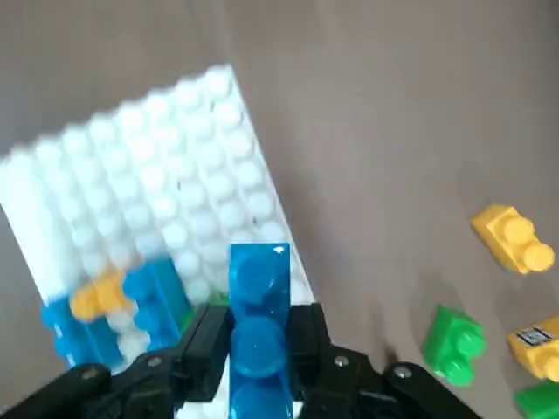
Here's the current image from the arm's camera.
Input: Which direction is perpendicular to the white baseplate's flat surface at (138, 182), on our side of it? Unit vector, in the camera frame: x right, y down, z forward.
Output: x=-0.07, y=0.10, z=-0.99
